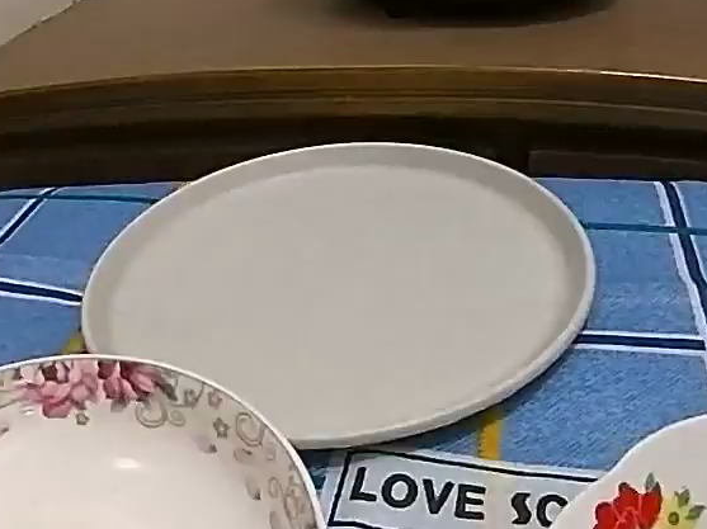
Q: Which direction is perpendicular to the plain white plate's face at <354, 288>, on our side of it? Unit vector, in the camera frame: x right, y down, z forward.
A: [-0.09, -0.82, -0.56]
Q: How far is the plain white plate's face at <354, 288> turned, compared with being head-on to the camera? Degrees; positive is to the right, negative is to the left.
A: -9
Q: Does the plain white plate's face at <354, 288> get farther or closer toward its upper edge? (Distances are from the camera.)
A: farther
